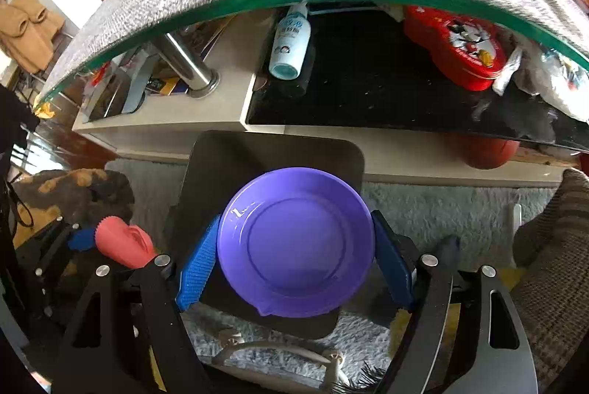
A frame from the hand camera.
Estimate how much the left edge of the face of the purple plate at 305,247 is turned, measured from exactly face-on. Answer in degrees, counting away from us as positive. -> 1
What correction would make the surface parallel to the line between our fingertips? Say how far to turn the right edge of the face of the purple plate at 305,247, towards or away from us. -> Turn it away from us by 4°
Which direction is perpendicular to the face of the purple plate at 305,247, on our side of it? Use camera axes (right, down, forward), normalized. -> (-0.06, -0.30, -0.95)
